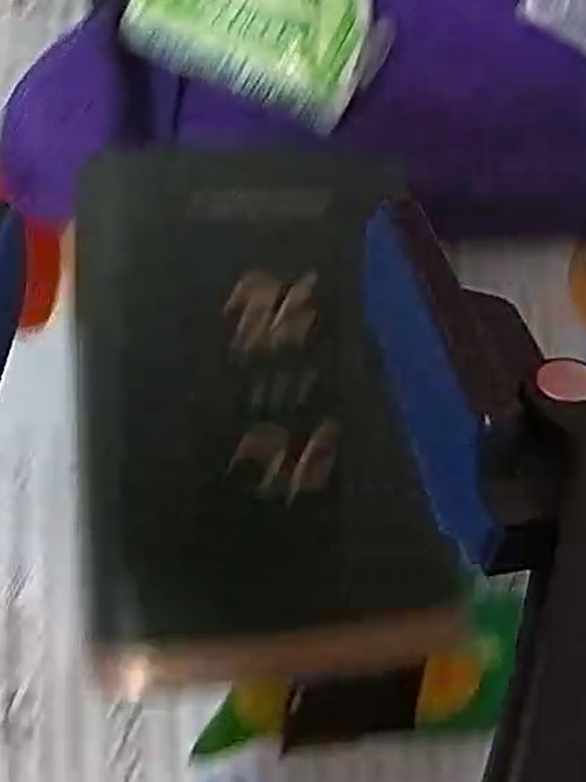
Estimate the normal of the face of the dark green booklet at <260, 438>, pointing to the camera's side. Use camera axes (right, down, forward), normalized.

(0.26, -0.17, -0.95)

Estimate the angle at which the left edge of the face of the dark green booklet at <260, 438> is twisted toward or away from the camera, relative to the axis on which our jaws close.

8 degrees toward

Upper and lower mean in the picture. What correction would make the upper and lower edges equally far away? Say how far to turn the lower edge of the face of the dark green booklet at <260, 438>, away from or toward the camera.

Turn it 7 degrees away from the camera

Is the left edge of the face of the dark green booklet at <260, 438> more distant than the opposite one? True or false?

False

